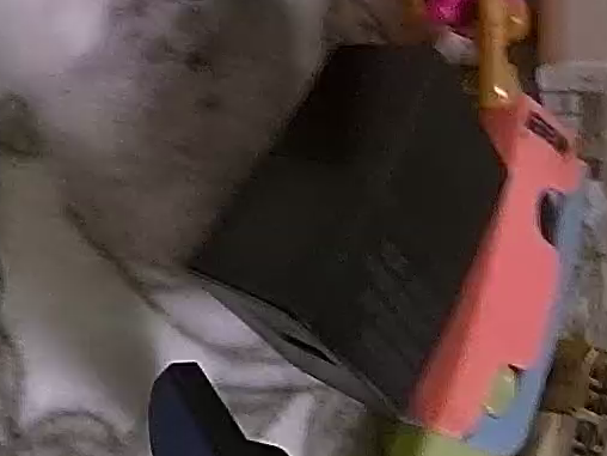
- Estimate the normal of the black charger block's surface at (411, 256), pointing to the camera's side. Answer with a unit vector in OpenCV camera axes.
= [0.65, 0.08, -0.76]
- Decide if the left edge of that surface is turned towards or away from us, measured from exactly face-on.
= Towards
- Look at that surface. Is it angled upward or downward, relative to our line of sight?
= Down
